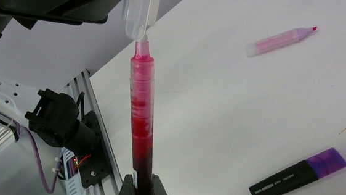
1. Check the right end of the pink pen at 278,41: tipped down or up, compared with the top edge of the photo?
up
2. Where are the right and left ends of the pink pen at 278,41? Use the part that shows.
316,28 and 246,52
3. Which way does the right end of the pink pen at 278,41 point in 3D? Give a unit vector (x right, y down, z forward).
[0.89, -0.25, -0.37]
